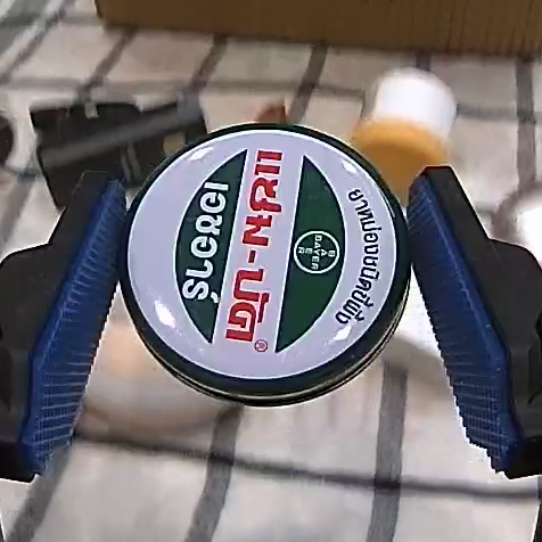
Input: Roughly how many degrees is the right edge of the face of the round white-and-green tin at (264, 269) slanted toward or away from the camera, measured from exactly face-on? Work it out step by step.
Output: Normal (right, down, forward): [-0.06, -0.30, -0.95]
Result: 4° toward
